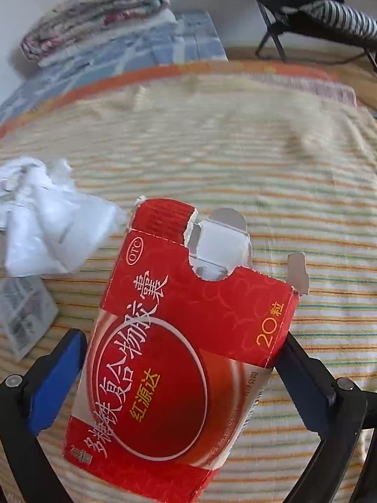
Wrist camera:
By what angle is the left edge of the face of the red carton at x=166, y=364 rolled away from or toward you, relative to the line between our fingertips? 7° away from me
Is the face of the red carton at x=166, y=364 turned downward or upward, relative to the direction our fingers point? upward
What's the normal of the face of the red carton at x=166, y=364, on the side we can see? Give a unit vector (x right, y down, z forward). [-0.07, -0.17, -0.98]
